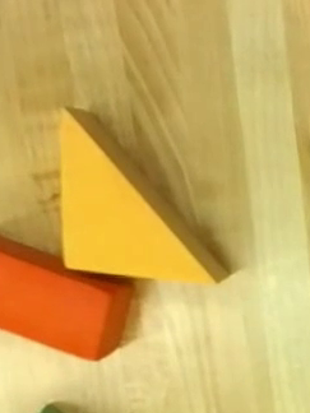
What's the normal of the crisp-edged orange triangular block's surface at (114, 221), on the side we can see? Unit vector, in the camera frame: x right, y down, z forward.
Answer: x=-0.17, y=-0.04, z=-0.98
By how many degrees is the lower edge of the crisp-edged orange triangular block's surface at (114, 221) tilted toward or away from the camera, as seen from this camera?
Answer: 1 degree toward the camera
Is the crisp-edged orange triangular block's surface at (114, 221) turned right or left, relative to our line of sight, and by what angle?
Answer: 12 degrees left
